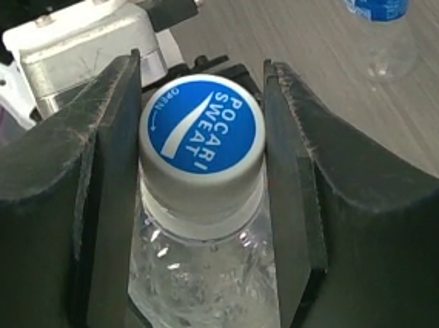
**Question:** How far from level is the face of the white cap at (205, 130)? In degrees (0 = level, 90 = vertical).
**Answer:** 19 degrees.

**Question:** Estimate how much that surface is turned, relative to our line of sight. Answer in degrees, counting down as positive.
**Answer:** -23

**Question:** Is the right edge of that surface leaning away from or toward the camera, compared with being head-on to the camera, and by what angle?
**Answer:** Away by 1 degree.

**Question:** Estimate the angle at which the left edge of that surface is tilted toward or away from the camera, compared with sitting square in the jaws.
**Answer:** Toward by 2 degrees.

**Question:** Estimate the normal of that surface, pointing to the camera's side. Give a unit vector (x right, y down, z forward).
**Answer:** [0.04, -0.34, -0.94]

